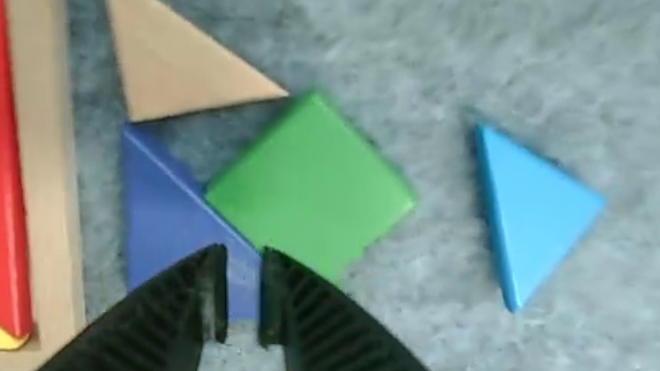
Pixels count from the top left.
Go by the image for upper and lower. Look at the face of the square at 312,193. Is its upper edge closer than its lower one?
yes
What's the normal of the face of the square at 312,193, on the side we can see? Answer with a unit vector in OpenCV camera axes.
x=0.07, y=0.33, z=-0.94
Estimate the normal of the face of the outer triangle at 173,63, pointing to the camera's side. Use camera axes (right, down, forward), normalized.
x=0.11, y=0.28, z=-0.95
